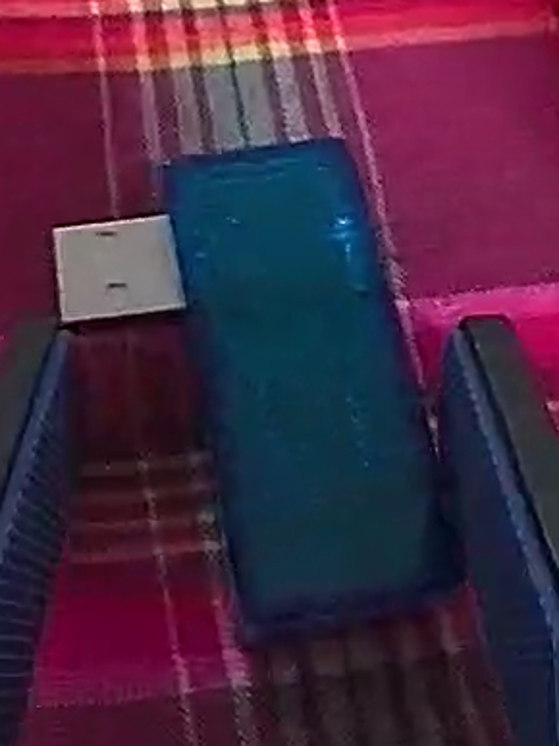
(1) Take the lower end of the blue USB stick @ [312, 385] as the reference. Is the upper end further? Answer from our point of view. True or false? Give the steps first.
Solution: Ends: upper [271, 141]; lower [352, 628]
Axis, lower to upper (right, down, forward): (-0.15, -0.95, 0.29)
Result: true
